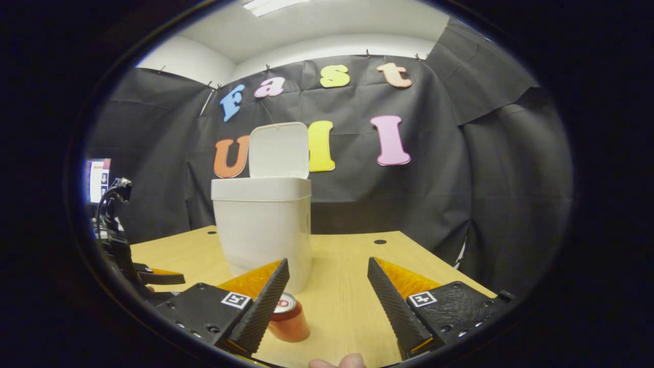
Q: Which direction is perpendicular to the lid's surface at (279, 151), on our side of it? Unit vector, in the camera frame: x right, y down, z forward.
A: x=-0.08, y=0.11, z=-0.99
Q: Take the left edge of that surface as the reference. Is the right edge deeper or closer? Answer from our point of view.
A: Closer.
